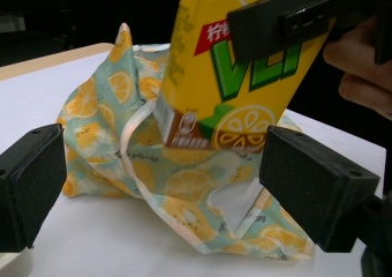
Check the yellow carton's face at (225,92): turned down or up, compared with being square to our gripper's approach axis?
down
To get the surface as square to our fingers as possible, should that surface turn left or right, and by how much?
turn it left by 4 degrees
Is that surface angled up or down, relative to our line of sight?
down
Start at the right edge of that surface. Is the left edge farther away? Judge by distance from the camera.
no
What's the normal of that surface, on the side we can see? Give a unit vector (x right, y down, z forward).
[0.23, 0.54, -0.81]
